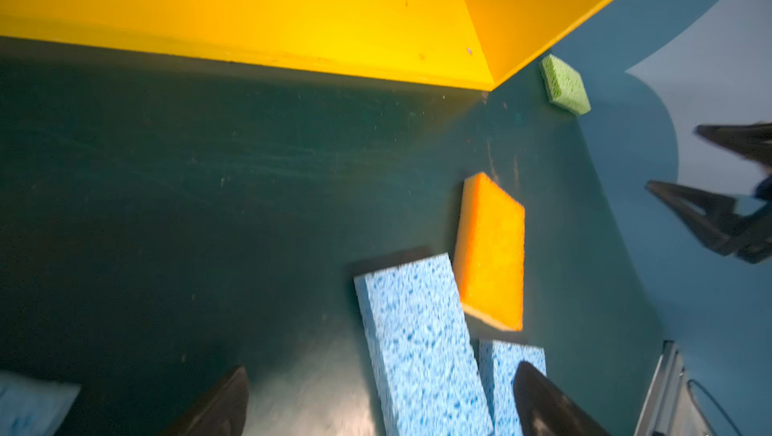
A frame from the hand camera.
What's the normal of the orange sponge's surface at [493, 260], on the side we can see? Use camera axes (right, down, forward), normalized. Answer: x=0.54, y=-0.24, z=-0.81
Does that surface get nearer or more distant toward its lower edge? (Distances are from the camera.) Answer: Nearer.
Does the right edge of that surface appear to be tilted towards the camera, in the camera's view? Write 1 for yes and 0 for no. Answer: 0
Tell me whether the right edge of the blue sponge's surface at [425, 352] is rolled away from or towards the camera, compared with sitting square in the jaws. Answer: Away.
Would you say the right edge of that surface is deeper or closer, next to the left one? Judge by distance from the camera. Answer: Deeper.
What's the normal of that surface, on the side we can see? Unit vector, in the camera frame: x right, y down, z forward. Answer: x=0.55, y=-0.25, z=-0.80
